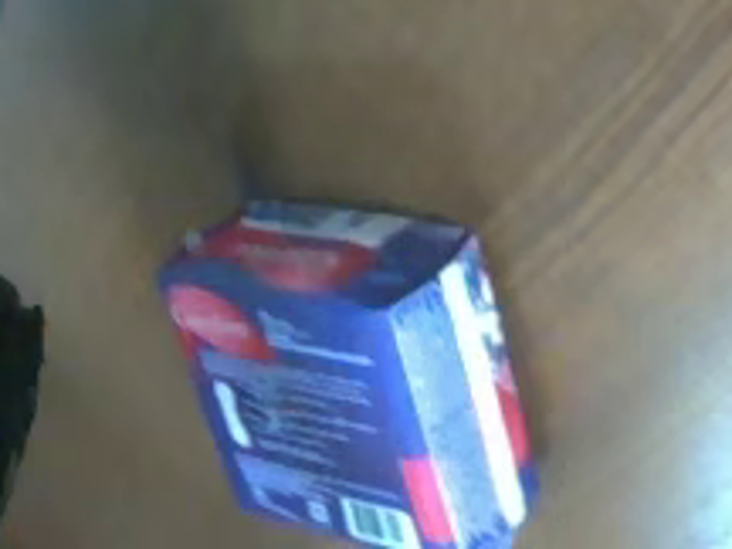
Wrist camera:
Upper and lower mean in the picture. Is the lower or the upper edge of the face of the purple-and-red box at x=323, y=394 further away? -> lower
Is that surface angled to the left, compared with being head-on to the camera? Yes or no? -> yes
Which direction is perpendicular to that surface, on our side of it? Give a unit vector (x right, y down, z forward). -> (-0.59, 0.54, -0.60)
